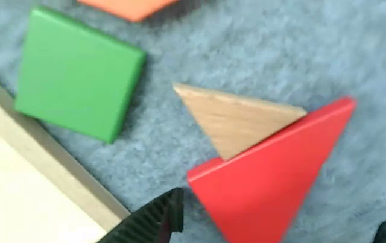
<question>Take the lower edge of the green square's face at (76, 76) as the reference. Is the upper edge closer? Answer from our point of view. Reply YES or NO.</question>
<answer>YES</answer>
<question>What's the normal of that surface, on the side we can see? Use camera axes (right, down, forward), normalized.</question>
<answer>x=-0.01, y=0.35, z=-0.94</answer>
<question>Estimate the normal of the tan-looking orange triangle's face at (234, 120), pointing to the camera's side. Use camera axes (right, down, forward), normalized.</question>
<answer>x=-0.01, y=0.35, z=-0.93</answer>
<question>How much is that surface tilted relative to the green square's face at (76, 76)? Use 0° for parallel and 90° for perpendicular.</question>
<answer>0 degrees</answer>
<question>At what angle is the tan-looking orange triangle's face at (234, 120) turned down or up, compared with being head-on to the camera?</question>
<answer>21 degrees down</answer>
